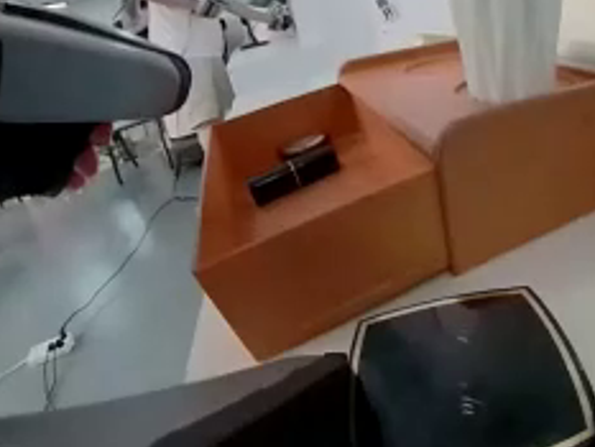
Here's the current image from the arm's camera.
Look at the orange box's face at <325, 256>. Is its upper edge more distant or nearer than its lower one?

nearer

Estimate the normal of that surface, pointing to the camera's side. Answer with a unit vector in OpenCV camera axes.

[0.18, 0.45, -0.88]

